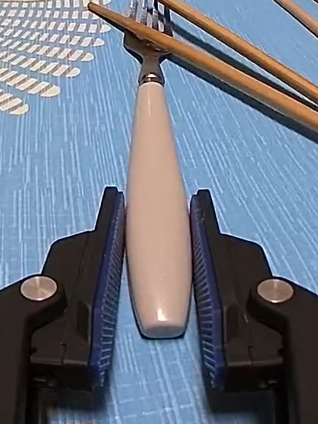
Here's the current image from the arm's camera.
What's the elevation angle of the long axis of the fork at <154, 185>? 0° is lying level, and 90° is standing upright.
3 deg
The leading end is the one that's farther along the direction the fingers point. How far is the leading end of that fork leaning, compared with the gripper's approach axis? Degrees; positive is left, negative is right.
2
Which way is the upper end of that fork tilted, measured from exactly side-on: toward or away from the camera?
away
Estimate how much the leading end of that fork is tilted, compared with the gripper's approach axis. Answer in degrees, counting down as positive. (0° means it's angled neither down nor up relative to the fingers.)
-16
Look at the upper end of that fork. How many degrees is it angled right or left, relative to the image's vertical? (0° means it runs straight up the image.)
left by 3 deg
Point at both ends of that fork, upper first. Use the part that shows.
<147, 32> and <162, 337>
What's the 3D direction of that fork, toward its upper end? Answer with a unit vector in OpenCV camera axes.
(-0.04, -0.73, 0.69)
